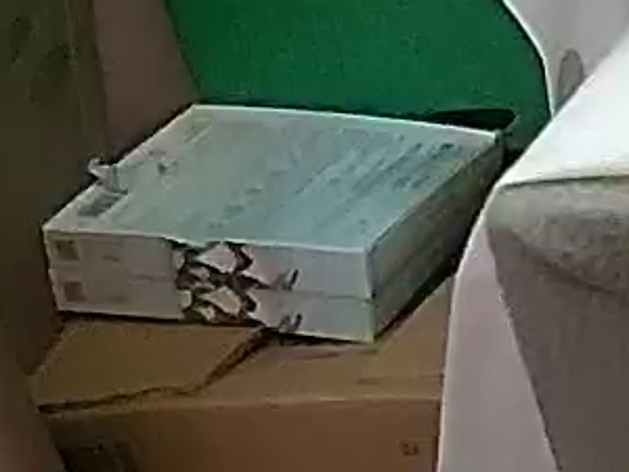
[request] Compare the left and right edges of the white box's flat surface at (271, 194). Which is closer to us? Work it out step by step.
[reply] Normal (right, down, forward): x=-0.14, y=-0.84, z=-0.53
Result: The right edge
